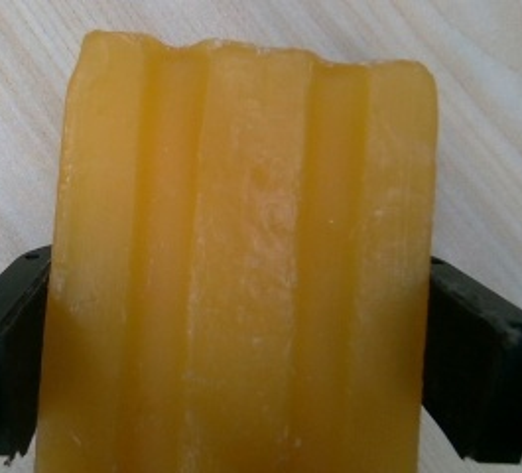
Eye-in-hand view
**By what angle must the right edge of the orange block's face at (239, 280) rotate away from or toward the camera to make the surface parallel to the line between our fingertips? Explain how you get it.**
Normal (right, down, forward): [0.18, -0.03, -0.98]
Line between the fingertips: [0.98, 0.01, 0.19]
Result: Turn it 1° away from the camera

